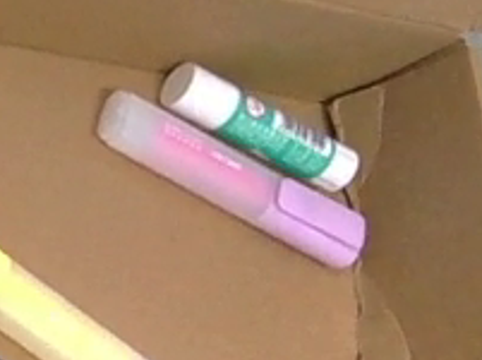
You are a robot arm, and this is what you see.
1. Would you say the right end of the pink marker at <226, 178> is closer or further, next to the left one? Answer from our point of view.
Further
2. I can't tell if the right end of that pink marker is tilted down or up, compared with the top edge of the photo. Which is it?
Down
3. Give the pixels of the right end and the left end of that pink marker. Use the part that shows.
<362, 251> and <101, 111>
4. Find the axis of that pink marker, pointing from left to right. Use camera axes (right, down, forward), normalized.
x=0.74, y=0.45, z=0.50
